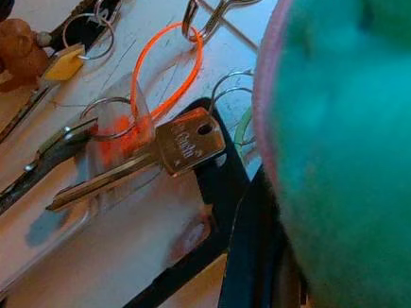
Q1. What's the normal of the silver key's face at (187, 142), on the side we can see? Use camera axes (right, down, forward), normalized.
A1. (-0.27, -0.33, -0.90)

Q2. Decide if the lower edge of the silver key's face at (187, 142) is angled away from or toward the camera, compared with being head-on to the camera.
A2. toward

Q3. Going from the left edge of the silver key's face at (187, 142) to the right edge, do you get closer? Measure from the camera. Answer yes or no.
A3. yes

